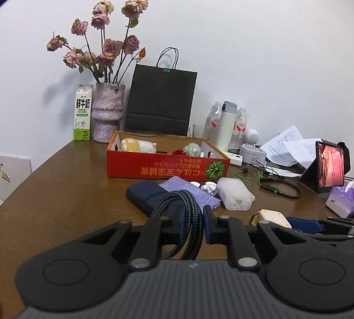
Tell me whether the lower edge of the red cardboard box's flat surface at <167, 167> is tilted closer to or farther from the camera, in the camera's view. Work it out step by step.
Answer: Normal (right, down, forward): (0.19, 0.41, -0.89)
Result: farther from the camera
